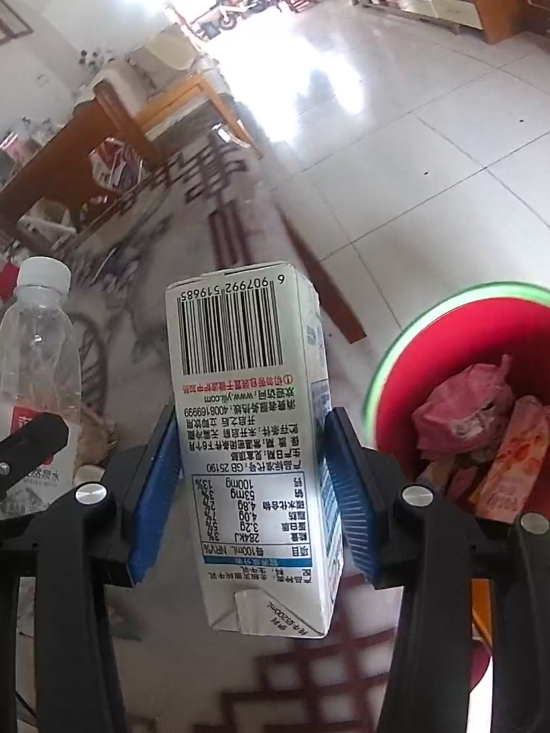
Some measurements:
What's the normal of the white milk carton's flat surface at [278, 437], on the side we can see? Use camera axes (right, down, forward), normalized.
[-0.24, -0.01, -0.97]

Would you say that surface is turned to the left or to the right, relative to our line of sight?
left

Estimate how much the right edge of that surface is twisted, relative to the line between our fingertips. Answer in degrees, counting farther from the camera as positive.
-17

